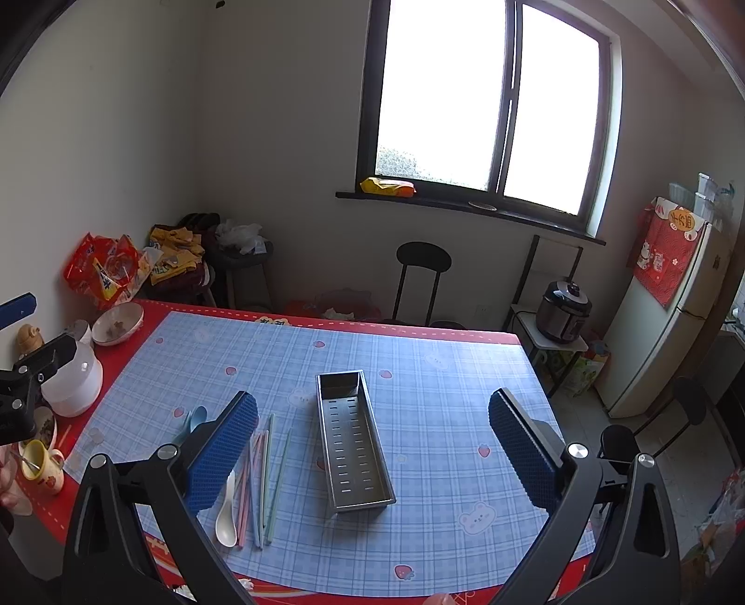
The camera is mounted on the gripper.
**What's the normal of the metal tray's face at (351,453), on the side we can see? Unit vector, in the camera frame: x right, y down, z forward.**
(0.07, -0.84, -0.54)

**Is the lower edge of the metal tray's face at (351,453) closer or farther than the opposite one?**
Closer.

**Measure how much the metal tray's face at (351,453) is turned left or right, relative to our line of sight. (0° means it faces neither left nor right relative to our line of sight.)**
Right by 1 degree.

